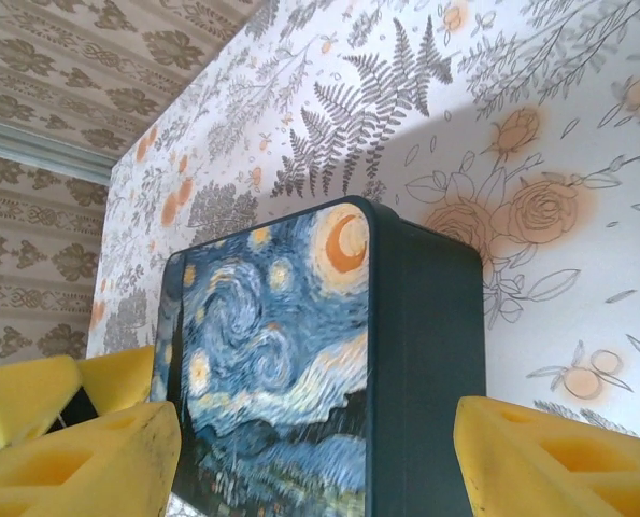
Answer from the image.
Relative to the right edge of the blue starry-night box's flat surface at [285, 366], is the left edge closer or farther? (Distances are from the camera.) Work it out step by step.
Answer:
Normal (right, down, forward): [-0.73, -0.16, -0.66]
Result: Farther.
